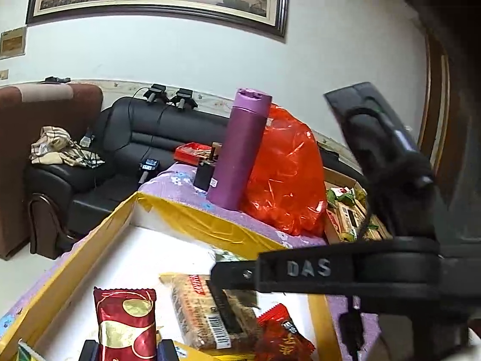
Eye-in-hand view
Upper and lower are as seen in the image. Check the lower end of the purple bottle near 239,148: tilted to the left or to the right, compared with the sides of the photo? Left
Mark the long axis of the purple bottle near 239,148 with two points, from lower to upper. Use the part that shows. 218,205 and 258,90
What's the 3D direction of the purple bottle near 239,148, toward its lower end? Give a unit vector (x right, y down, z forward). [-0.38, 0.92, 0.09]
